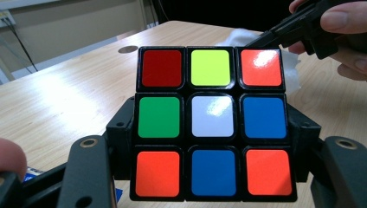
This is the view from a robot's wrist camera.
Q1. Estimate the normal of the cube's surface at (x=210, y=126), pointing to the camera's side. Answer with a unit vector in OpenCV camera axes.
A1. [-0.06, -0.16, -0.99]

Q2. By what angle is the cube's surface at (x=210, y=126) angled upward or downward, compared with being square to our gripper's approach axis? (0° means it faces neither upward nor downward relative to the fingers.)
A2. upward by 28°

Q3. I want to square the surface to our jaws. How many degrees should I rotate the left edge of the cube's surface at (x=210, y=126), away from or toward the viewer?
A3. turn it toward the viewer by 4°

